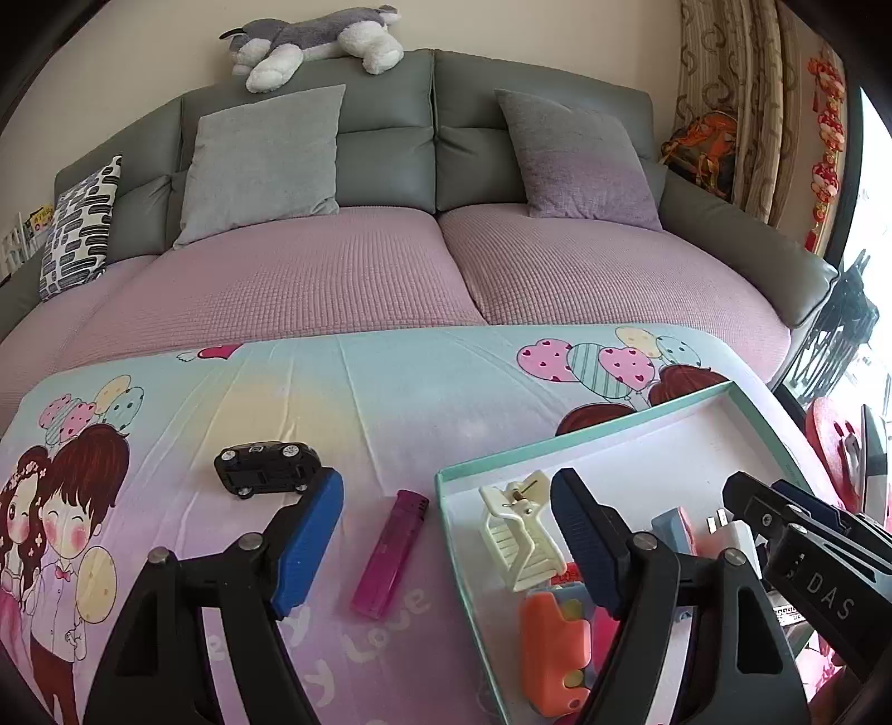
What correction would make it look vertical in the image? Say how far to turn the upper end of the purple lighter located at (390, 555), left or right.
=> Turn it 23° left
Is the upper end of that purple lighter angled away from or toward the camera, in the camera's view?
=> Away
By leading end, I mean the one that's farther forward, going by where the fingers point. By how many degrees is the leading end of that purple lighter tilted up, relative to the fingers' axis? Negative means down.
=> 31
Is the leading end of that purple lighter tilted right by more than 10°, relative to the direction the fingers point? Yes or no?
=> Yes
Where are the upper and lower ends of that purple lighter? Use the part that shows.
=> (417, 492) and (363, 617)
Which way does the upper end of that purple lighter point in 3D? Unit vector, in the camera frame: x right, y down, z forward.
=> (0.31, -0.64, 0.71)
